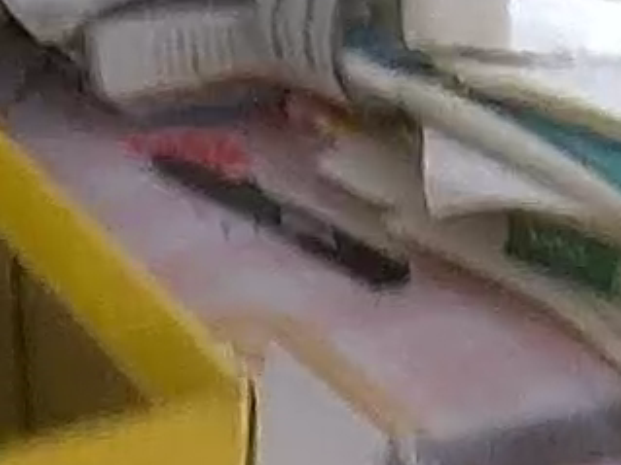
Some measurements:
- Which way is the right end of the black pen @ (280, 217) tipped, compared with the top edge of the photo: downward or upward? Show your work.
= Ends: right (407, 283); left (151, 154)
Result: Downward
